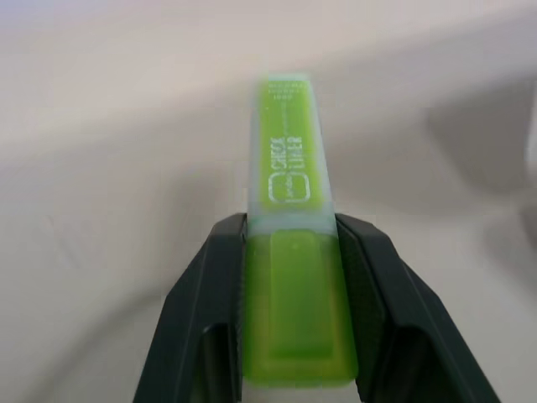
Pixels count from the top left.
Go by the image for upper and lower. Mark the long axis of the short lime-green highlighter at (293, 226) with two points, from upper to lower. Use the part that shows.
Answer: (286, 75) and (301, 386)
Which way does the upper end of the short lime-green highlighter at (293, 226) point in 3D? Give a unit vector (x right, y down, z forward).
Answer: [0.01, -0.77, 0.64]
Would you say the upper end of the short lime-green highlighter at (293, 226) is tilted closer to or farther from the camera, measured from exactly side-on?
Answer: Farther from the camera
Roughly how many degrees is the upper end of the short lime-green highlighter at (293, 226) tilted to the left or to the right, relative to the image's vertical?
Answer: To the left by 3°
